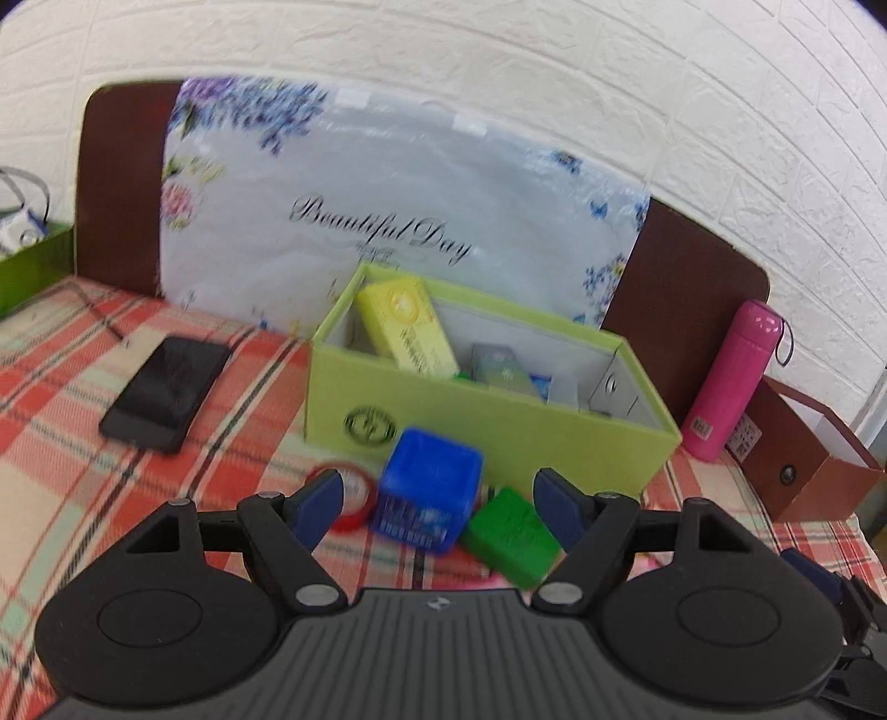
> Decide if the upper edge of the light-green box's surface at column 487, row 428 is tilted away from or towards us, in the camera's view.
Towards
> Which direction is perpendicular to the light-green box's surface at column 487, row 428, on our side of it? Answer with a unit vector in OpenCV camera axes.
[-0.05, 0.55, -0.84]
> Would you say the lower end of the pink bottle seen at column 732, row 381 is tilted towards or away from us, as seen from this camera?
Away
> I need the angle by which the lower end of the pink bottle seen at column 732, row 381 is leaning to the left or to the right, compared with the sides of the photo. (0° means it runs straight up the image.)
26 degrees left
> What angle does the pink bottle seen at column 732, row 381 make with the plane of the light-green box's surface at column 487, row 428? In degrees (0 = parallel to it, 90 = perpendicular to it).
9 degrees
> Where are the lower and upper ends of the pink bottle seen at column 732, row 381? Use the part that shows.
column 692, row 454 and column 765, row 304
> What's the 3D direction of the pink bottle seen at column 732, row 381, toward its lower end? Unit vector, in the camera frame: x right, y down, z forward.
[-0.23, 0.88, 0.41]
